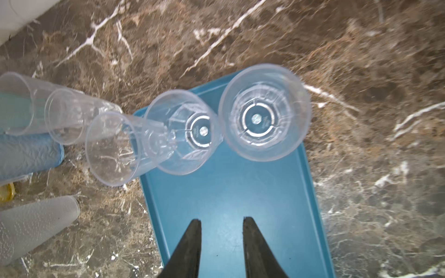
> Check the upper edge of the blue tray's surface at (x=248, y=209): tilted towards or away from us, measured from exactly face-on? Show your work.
Normal (right, down, forward): [-0.21, 0.08, -0.97]
Result: Towards us
